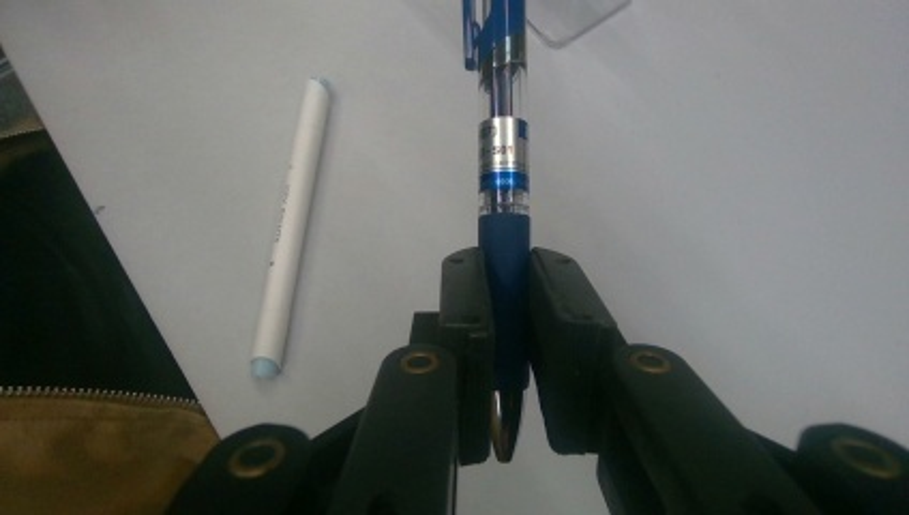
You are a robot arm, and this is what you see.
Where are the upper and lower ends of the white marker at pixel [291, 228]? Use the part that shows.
[321, 80] and [262, 377]

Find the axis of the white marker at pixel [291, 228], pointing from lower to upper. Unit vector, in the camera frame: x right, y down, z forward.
(0.09, -0.96, 0.27)

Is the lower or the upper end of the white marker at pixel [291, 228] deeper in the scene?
the upper end

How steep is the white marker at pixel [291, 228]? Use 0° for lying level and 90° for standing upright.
0 degrees

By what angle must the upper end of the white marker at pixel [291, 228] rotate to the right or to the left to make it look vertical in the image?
turn it 11 degrees to the left

